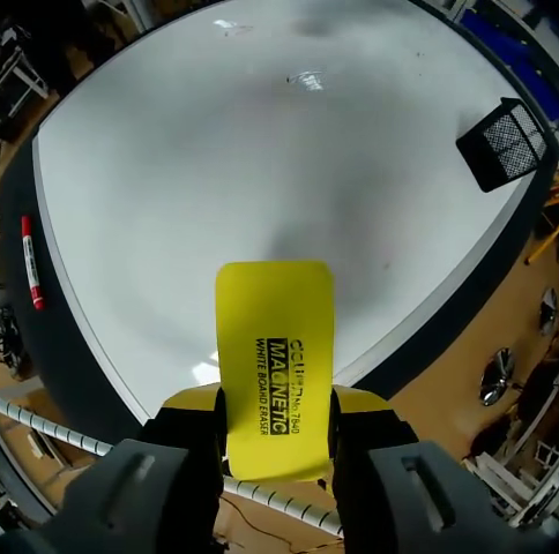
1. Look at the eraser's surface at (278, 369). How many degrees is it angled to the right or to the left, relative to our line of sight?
0°.
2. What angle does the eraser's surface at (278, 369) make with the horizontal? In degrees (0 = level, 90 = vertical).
4°.
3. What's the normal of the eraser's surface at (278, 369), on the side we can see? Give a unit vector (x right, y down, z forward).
[0.01, -0.10, -1.00]
